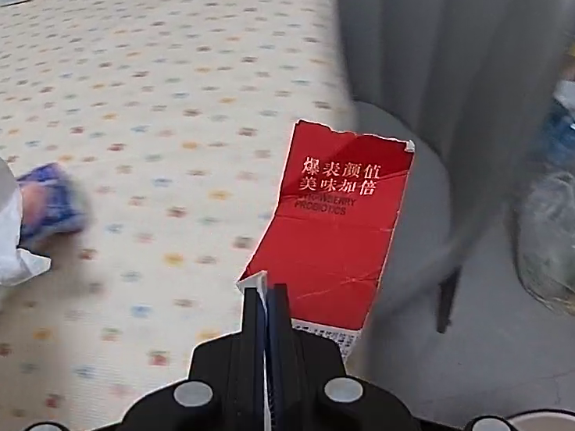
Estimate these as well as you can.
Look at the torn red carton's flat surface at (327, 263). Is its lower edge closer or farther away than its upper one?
Closer

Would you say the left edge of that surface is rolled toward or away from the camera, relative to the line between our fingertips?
Away from the camera

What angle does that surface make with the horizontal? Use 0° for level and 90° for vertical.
13 degrees

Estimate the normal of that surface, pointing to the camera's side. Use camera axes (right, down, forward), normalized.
x=-0.15, y=-0.44, z=-0.89

